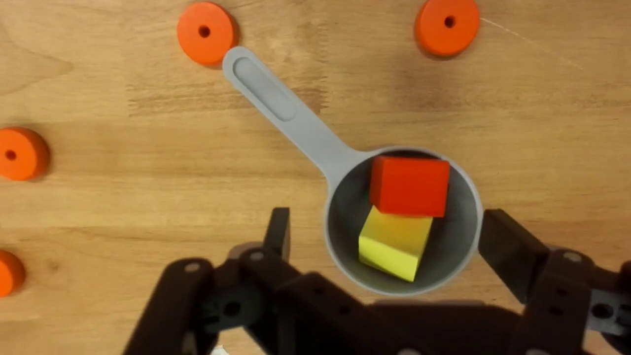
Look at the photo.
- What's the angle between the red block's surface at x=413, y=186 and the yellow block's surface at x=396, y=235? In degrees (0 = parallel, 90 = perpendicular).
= 45°.
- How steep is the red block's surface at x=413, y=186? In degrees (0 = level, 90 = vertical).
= 3°.
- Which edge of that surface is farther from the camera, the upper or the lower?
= Lower.
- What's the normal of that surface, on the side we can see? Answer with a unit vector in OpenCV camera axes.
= [-0.09, 0.20, -0.98]
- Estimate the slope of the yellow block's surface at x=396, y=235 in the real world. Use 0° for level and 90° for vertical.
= 46°.
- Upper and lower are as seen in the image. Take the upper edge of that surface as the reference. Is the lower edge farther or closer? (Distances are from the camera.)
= Closer.
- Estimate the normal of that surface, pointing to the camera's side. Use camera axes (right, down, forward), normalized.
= [-0.02, -0.55, -0.84]
